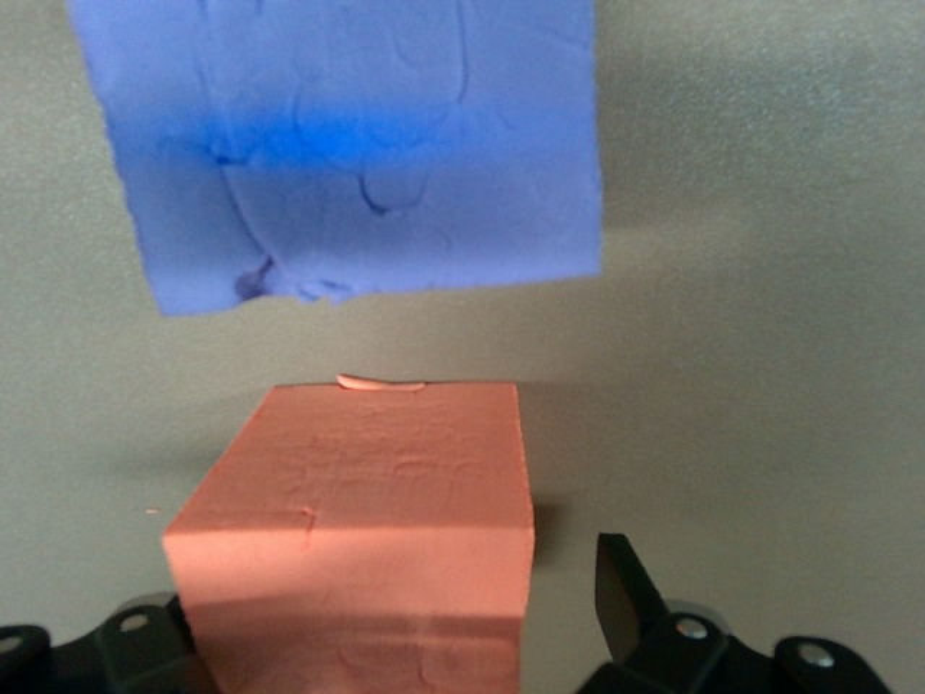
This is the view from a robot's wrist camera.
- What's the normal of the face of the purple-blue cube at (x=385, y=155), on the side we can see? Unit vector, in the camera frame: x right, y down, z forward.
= (0.04, 0.36, -0.93)
